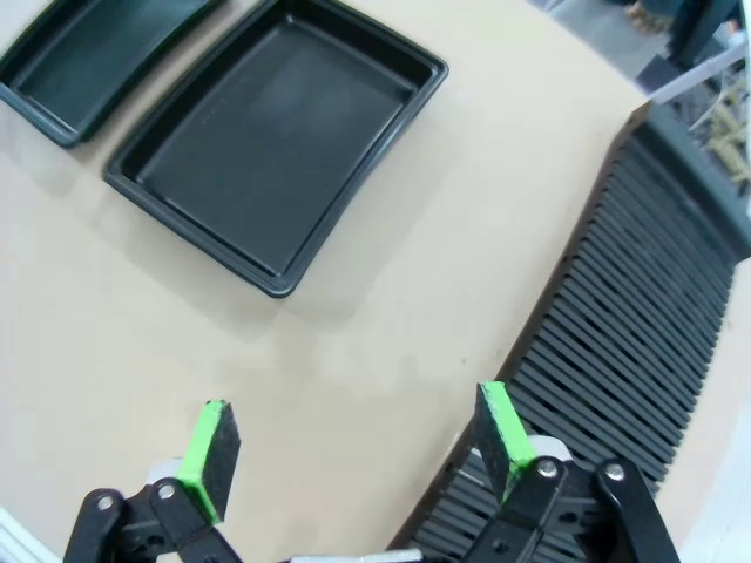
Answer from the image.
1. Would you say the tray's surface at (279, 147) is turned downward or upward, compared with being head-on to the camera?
Up
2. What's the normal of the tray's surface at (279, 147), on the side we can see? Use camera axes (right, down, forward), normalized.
x=0.18, y=-0.15, z=-0.97
